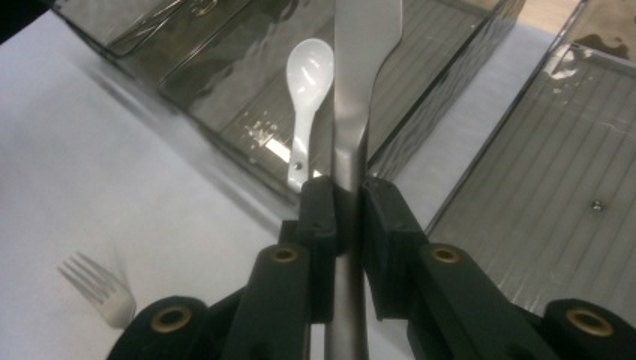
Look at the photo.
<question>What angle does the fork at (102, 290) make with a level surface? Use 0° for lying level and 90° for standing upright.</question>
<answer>1°</answer>
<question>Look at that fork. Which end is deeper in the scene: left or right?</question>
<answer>Left</answer>
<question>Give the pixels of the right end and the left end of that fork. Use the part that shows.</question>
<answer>(133, 320) and (69, 258)</answer>
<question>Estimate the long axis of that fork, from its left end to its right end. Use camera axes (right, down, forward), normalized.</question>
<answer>x=0.83, y=0.44, z=-0.36</answer>
